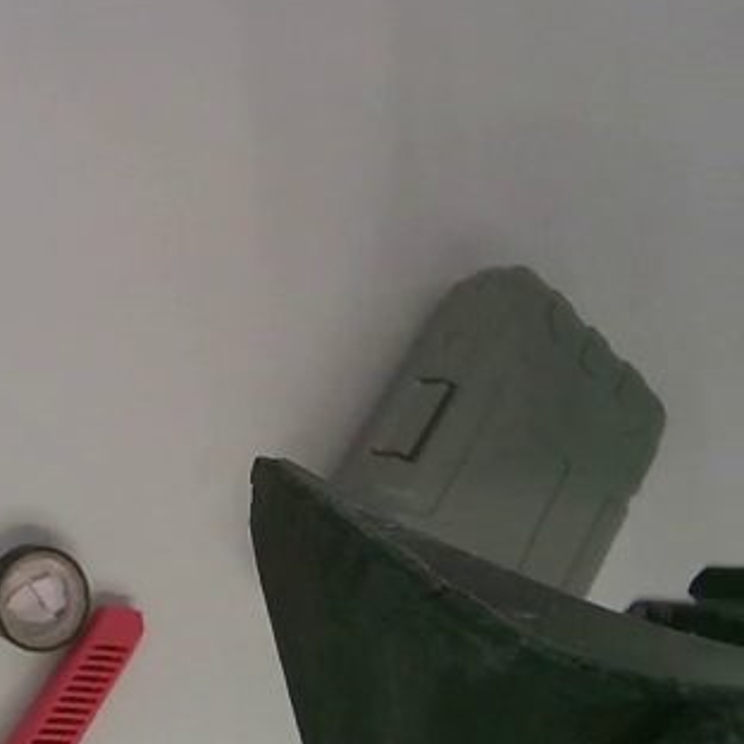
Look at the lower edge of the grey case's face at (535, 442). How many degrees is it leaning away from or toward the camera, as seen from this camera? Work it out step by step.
Normal (right, down, forward): [0.65, -0.13, -0.75]
Result: 6 degrees toward the camera
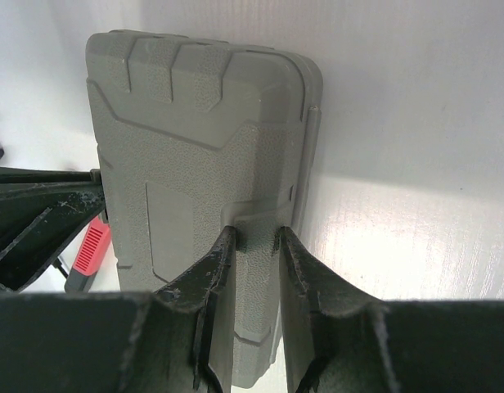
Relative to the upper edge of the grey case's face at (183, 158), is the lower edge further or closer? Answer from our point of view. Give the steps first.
Normal (right, down, forward): [-0.51, 0.38, -0.77]
Result: further
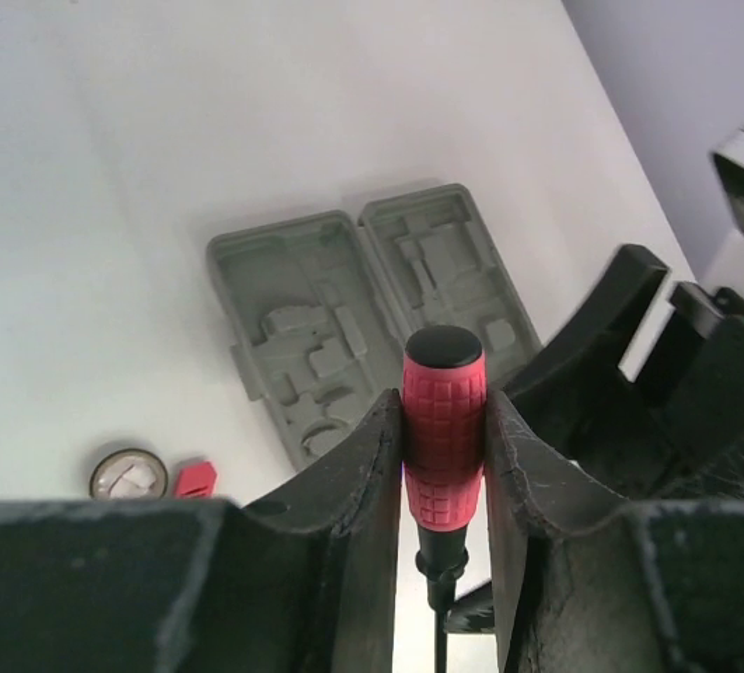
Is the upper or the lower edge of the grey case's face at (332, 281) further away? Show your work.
Normal (right, down, forward): [0.36, -0.28, -0.89]
Result: the upper edge
